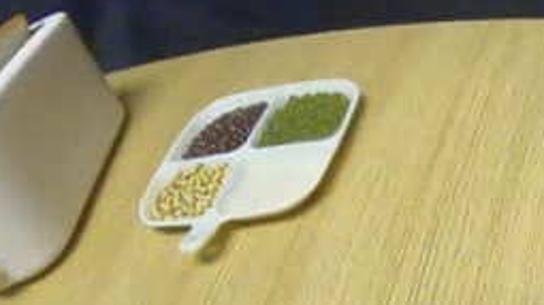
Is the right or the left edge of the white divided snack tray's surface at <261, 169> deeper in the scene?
Left.
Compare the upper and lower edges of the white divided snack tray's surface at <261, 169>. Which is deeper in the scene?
Upper.
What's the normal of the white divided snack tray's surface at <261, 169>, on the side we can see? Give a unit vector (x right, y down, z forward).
(-0.36, -0.73, -0.58)
